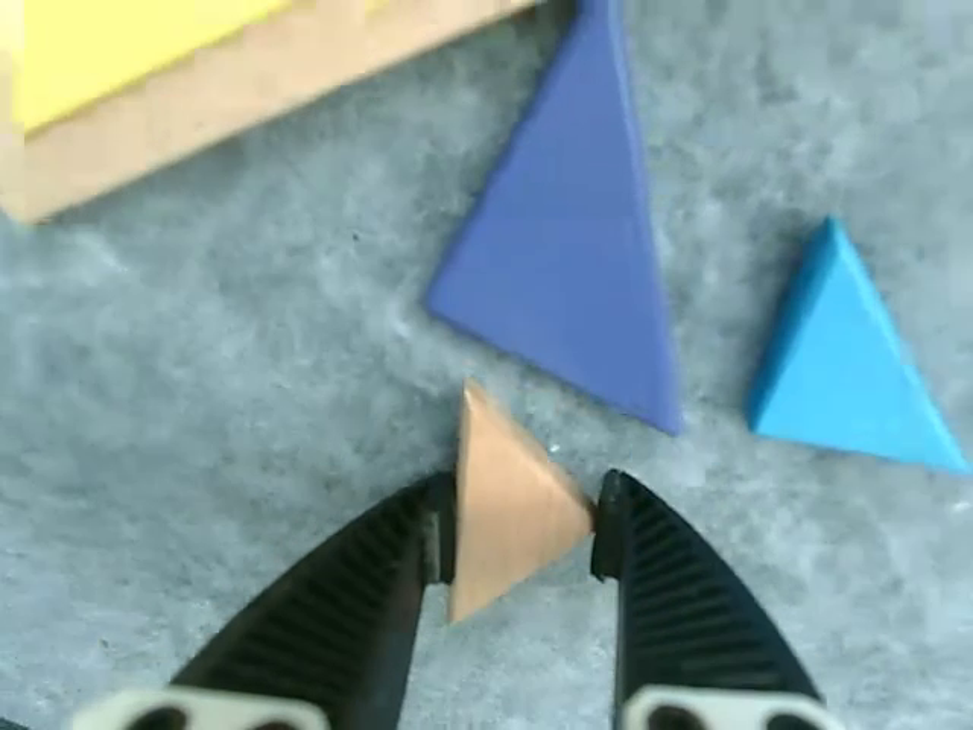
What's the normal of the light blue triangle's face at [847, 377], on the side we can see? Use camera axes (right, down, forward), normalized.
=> x=-0.13, y=0.50, z=-0.86
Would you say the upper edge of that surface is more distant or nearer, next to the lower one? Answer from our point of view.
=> Nearer
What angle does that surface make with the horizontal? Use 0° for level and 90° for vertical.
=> 3 degrees
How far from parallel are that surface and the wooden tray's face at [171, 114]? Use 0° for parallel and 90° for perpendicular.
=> 4 degrees
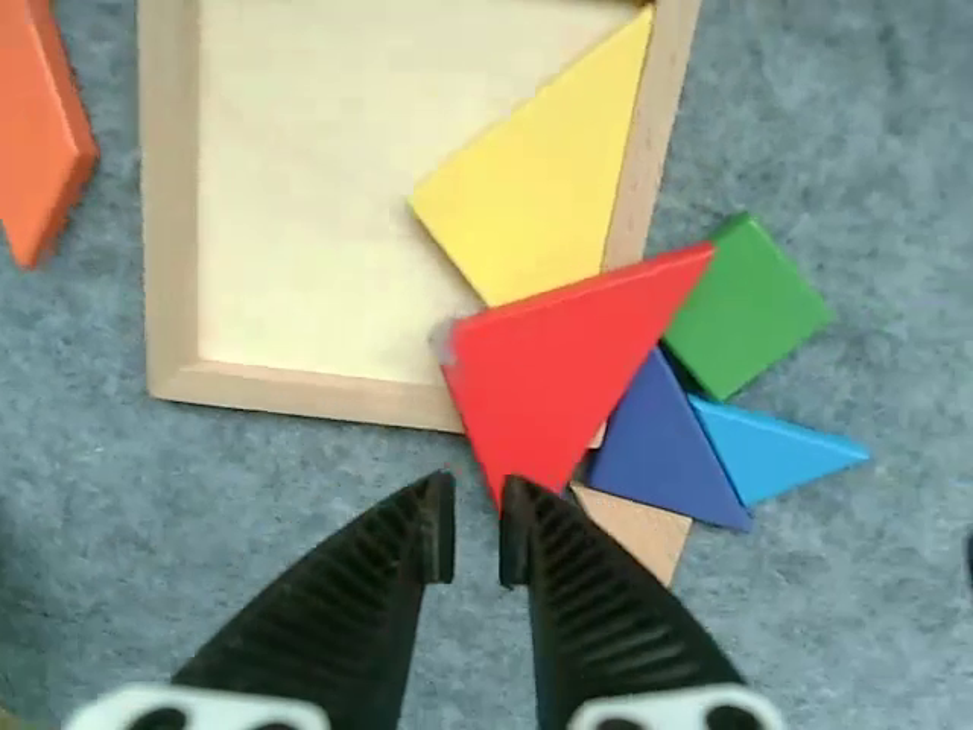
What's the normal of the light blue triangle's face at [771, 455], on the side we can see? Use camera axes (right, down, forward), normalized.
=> x=-0.13, y=0.32, z=-0.94
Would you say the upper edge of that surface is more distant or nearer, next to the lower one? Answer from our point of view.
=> Nearer
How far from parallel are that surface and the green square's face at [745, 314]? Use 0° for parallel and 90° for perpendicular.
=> 3 degrees
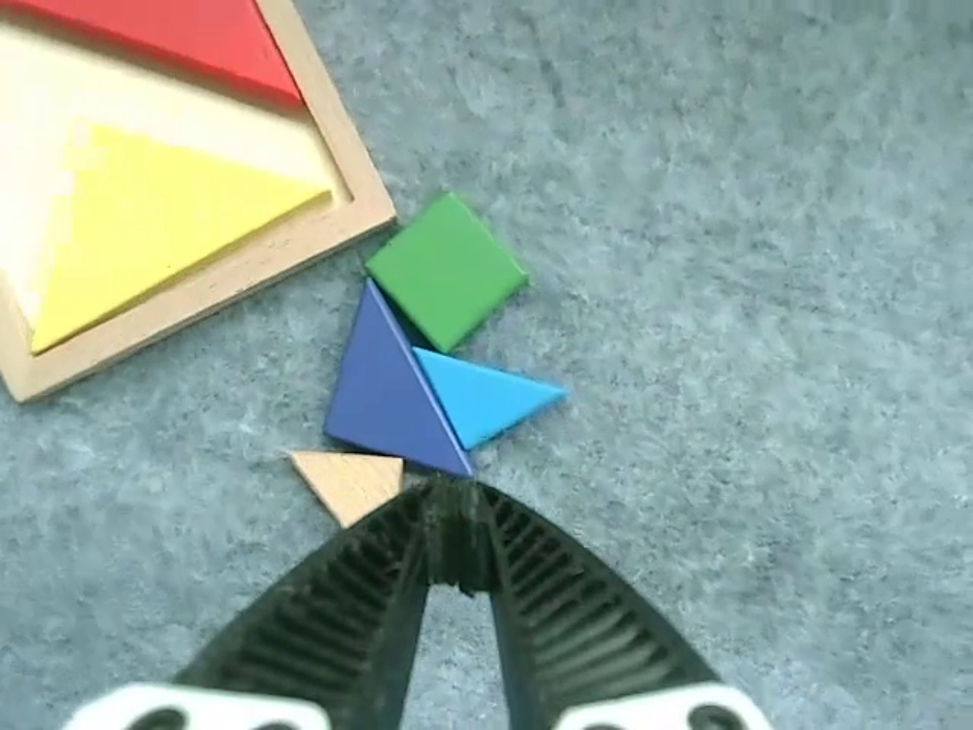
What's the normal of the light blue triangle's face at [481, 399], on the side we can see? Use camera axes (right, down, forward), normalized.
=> x=-0.05, y=-0.04, z=-1.00
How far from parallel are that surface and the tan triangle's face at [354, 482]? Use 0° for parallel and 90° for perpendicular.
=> 5 degrees
